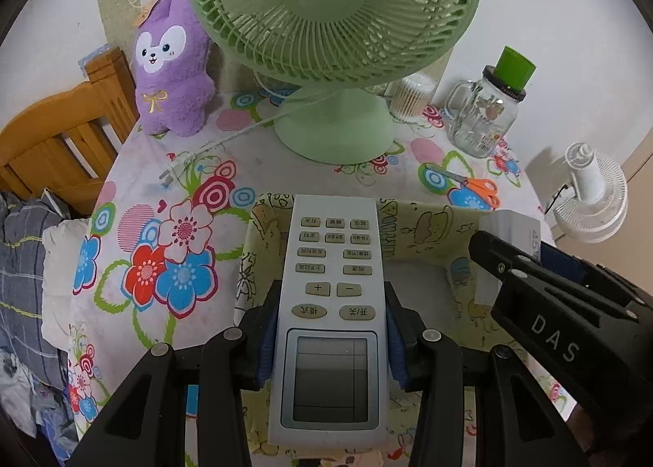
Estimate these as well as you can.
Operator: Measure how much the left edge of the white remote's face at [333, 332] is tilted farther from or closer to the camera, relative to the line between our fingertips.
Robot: Closer to the camera by 2 deg
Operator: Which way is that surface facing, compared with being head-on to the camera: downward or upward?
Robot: Upward
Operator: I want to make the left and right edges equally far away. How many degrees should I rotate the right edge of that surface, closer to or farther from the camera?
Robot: Turn it closer to the camera by 3 deg
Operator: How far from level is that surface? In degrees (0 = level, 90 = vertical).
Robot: 9 deg
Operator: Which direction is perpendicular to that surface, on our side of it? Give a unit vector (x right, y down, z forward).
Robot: x=0.03, y=-0.57, z=-0.82
